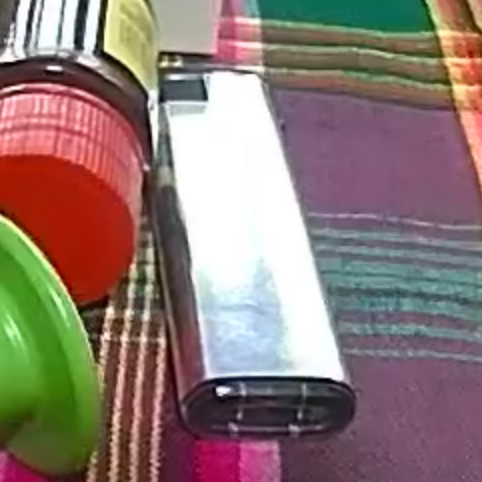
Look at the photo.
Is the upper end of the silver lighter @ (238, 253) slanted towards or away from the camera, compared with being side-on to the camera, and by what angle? 51° away from the camera.
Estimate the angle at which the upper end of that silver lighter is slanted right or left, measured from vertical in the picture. 11° left.
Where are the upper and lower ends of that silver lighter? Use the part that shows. (197, 63) and (275, 445)
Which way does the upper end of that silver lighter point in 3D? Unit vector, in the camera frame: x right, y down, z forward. [-0.13, -0.63, 0.76]
